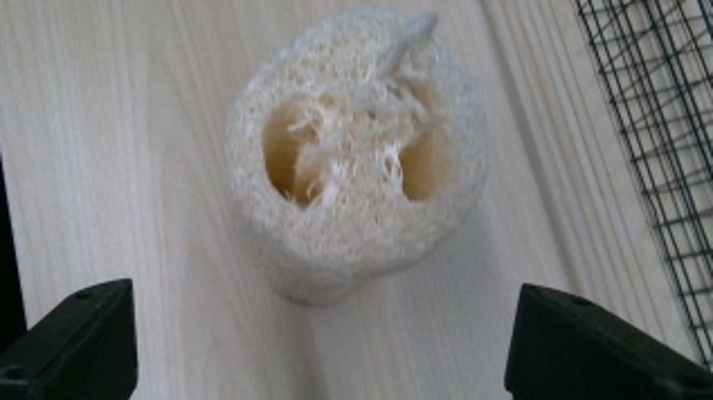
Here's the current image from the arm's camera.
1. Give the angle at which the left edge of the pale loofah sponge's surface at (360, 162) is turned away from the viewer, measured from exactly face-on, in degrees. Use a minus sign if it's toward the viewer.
-7
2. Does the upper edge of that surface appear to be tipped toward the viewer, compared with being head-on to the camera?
No.
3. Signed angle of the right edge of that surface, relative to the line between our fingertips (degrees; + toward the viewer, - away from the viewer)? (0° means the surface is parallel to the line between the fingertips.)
3
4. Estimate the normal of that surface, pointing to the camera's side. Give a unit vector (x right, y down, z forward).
(0.11, -0.10, -0.99)
